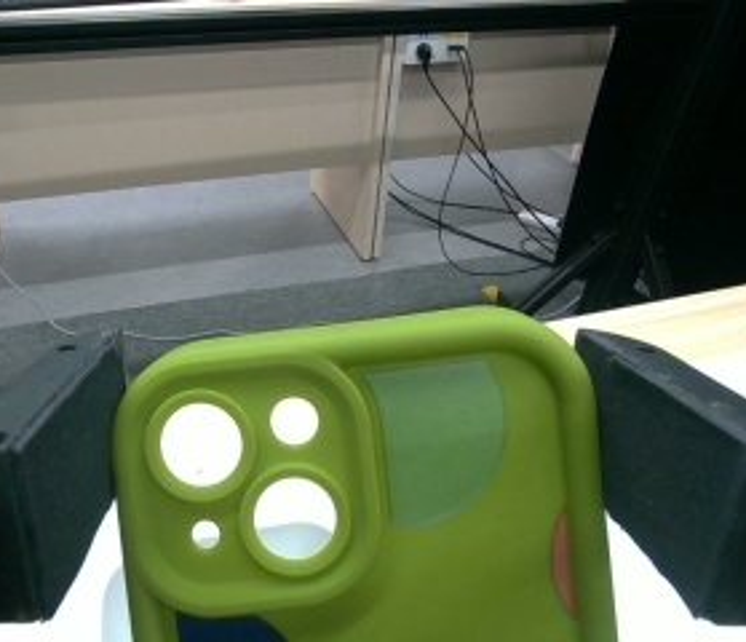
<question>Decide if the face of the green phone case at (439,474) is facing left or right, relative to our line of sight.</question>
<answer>right</answer>
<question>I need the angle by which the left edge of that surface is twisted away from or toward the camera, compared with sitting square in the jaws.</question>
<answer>0 degrees</answer>
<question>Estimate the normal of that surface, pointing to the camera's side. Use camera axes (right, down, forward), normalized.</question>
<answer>(0.13, 0.02, -0.99)</answer>
